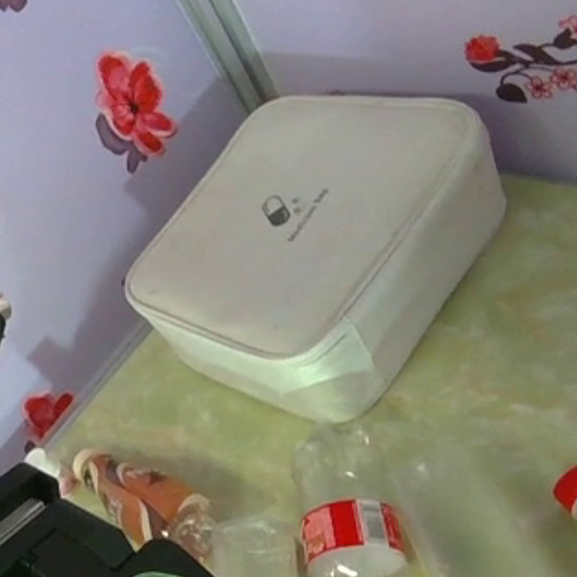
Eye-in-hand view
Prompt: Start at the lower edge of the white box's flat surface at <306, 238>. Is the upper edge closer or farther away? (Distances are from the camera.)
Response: Farther away

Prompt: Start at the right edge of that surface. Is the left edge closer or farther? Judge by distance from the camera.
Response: Farther

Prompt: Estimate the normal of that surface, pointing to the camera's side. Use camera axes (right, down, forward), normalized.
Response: (-0.38, -0.60, -0.71)

